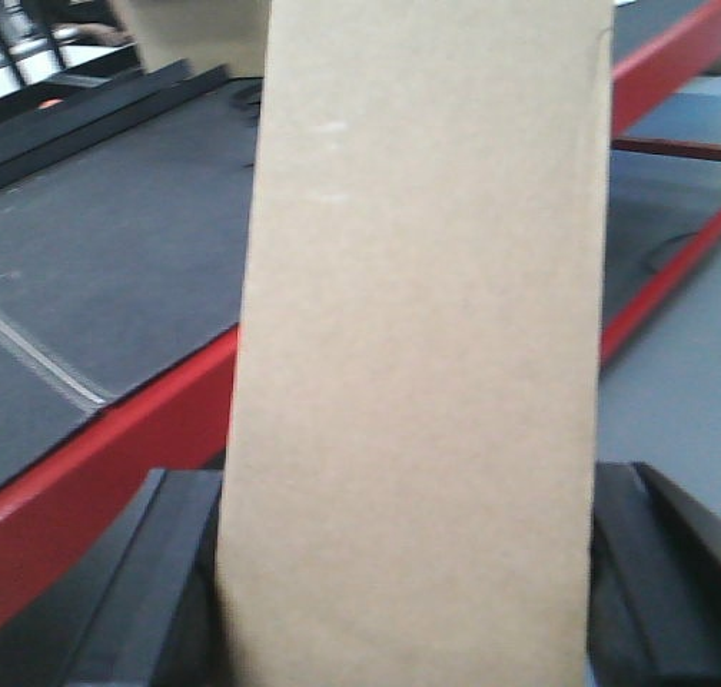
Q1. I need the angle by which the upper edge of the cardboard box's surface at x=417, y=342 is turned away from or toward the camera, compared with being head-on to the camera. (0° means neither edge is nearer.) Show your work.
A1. Normal (right, down, forward): x=-0.11, y=-0.11, z=-0.99
Result: Away from the camera by 6°

